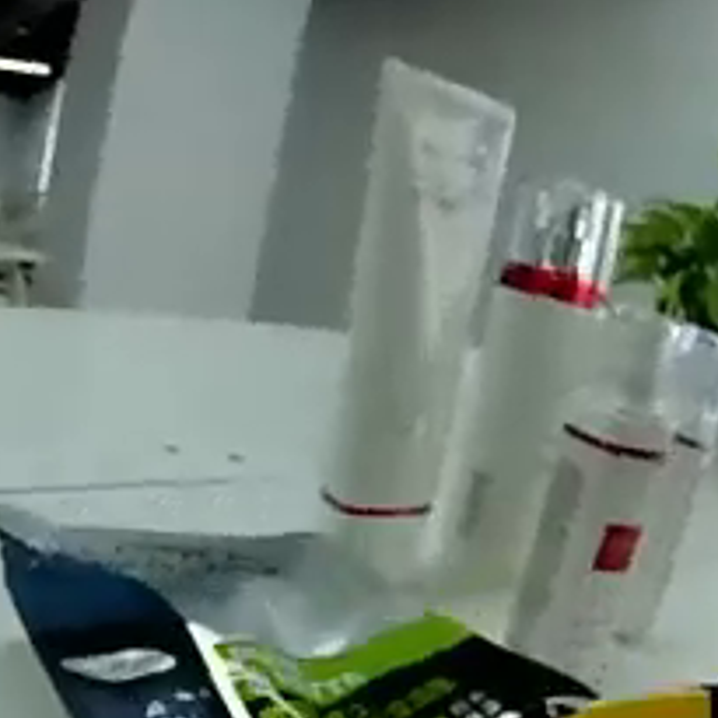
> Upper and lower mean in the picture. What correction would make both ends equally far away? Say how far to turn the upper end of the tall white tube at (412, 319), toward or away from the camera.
Turn it away from the camera by 3 deg.
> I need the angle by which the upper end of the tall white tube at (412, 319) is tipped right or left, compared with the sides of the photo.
Right by 9 deg.
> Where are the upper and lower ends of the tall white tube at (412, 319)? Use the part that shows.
(449, 69) and (367, 571)
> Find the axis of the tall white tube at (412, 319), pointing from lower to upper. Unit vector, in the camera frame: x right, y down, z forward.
(0.16, -0.98, -0.10)
